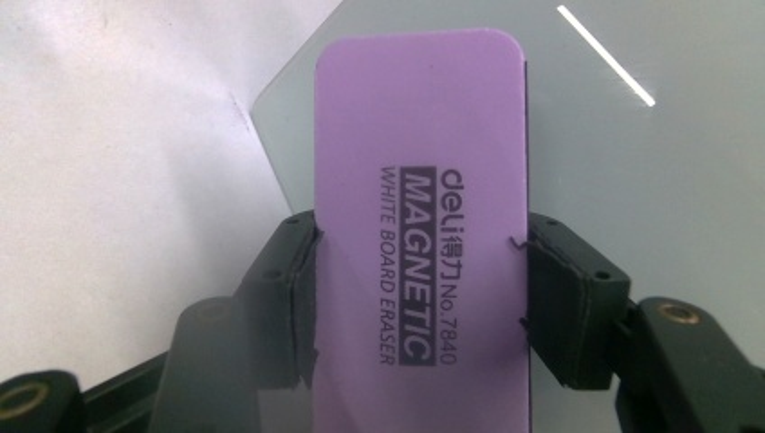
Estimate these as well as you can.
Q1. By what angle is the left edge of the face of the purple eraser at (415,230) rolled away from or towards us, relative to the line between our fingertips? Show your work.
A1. Normal (right, down, forward): [-0.11, -0.07, -0.99]
Line between the fingertips: [1.00, 0.01, 0.01]
Result: 7 degrees away

